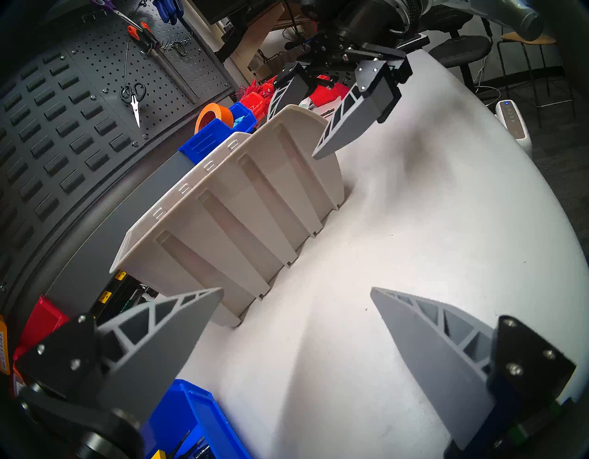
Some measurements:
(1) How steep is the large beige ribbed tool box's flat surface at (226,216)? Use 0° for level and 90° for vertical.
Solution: 81°
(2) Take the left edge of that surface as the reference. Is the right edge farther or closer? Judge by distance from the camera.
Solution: farther
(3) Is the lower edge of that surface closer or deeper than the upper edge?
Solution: deeper
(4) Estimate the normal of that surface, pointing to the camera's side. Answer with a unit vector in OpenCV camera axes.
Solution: (0.61, 0.30, -0.73)
